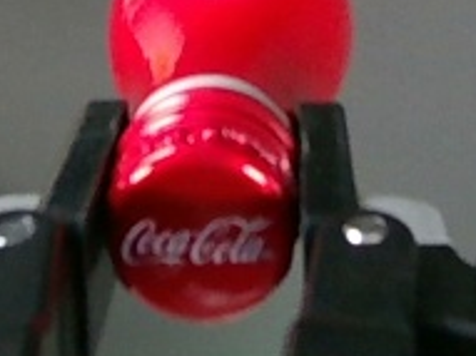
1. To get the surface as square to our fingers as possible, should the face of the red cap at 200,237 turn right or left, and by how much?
turn it right by 1 deg
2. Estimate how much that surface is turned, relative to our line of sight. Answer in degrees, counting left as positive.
5
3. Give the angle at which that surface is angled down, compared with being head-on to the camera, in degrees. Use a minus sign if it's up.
33
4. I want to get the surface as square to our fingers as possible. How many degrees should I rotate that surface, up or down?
turn it up by 3 deg
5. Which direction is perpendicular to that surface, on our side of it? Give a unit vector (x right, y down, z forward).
[-0.04, 0.50, -0.86]
